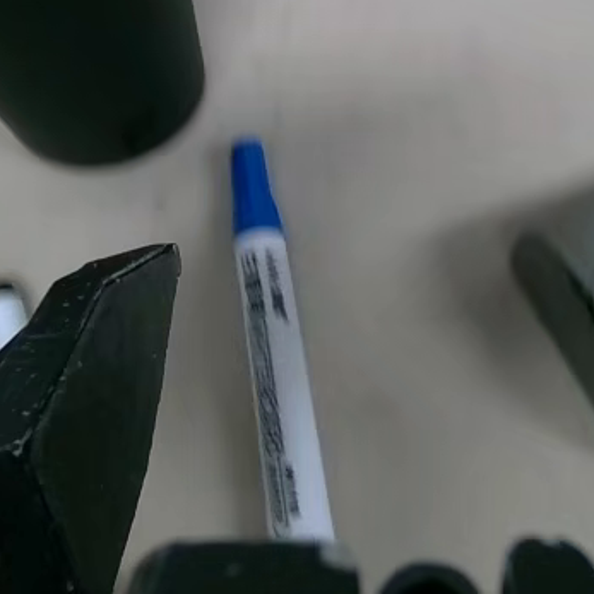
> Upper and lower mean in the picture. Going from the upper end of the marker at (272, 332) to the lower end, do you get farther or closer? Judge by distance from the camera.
Closer.
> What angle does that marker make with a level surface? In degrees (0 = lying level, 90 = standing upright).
1°.
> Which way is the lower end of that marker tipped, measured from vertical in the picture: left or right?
Right.
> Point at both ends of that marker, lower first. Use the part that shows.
(303, 545) and (245, 139)
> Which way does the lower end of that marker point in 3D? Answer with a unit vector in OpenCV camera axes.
(0.16, 0.94, -0.30)
